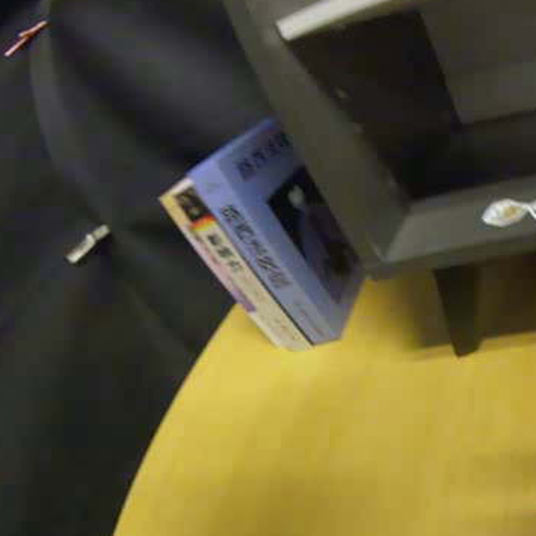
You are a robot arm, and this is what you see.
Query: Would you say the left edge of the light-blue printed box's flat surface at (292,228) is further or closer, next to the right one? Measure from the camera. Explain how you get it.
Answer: Normal (right, down, forward): [0.70, -0.22, -0.68]
Result: closer
